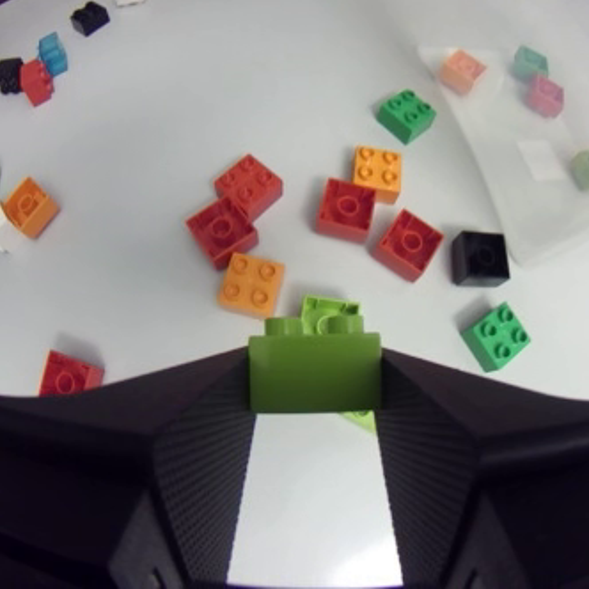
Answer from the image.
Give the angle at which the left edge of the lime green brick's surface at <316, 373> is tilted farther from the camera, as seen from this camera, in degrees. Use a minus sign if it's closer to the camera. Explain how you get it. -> Normal (right, down, forward): x=-0.09, y=0.03, z=-1.00
Result: 2
